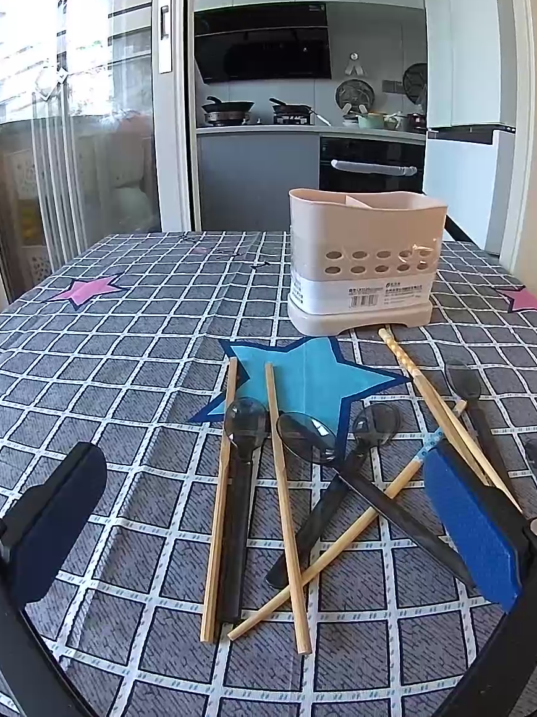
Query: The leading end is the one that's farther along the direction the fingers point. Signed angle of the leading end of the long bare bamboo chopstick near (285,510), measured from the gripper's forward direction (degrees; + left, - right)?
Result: 3
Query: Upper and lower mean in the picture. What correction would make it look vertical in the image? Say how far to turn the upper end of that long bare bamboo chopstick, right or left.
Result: turn it 7 deg right
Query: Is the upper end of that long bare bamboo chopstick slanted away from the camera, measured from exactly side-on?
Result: yes
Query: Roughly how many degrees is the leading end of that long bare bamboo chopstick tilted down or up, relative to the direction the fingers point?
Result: 13 deg up
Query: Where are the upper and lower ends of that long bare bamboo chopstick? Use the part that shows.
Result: (267,363) and (304,654)
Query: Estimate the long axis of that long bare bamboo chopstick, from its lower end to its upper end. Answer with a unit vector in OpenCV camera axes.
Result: (-0.07, -0.52, 0.85)
